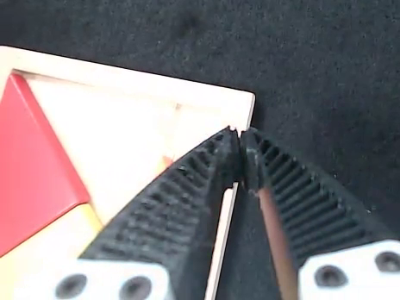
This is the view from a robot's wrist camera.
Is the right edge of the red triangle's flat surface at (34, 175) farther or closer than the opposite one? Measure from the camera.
closer
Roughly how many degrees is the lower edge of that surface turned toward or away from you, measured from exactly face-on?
0 degrees
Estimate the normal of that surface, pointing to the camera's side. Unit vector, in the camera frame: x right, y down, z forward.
(-0.23, -0.04, -0.97)
